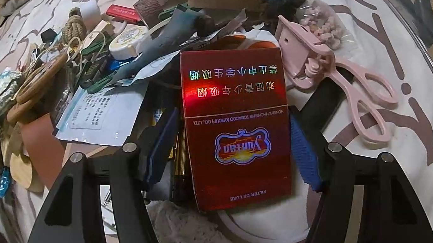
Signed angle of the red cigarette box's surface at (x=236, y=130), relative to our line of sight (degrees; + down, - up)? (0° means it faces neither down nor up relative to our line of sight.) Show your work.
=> Normal (right, down, forward): x=0.08, y=0.14, z=-0.99
Result: 10
